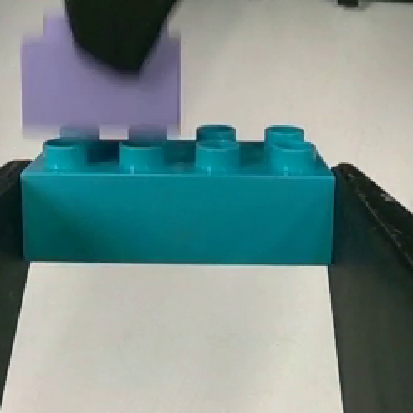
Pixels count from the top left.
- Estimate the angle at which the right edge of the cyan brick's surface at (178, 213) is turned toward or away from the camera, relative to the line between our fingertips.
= Toward the camera by 1°.
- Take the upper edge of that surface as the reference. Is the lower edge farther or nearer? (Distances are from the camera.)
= Farther.
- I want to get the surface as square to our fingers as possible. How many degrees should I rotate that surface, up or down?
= Turn it down by 39°.
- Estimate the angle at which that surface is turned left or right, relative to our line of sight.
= Left by 3°.
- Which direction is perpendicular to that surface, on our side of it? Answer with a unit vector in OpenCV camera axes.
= [0.00, 0.34, -0.94]
